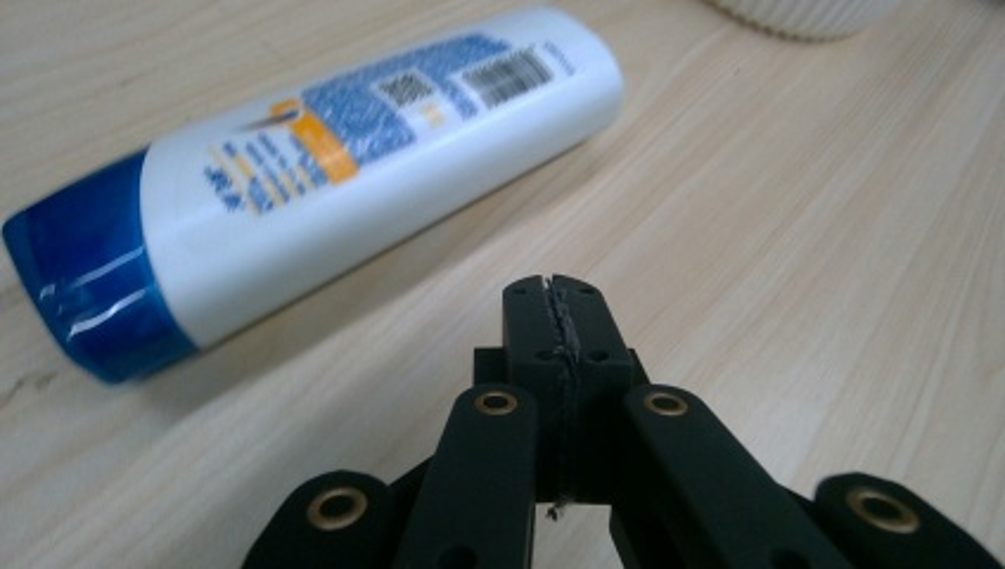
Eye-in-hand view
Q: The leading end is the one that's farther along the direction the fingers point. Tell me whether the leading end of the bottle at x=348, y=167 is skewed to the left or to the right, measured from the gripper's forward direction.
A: To the right
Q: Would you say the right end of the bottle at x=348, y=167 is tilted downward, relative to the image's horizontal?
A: Nope
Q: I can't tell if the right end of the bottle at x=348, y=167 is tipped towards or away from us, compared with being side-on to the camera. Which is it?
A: Away from us
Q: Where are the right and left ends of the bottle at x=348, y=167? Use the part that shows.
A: x=610, y=46 and x=35, y=314
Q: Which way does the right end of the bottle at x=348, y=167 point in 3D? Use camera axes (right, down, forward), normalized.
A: [0.77, -0.50, 0.40]
